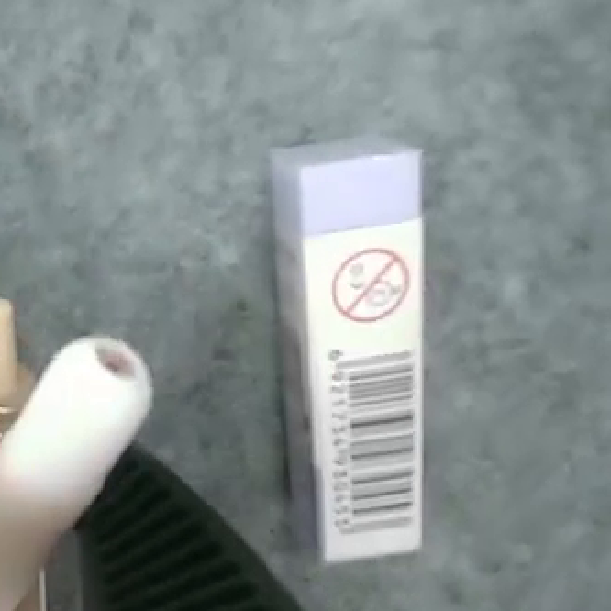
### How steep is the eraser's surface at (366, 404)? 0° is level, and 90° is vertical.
4 degrees

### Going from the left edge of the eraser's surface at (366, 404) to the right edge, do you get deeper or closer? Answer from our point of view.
Deeper

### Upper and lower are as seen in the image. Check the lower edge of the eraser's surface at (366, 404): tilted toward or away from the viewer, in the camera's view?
Away

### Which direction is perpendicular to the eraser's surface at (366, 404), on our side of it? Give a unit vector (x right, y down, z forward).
[0.29, 0.37, -0.88]

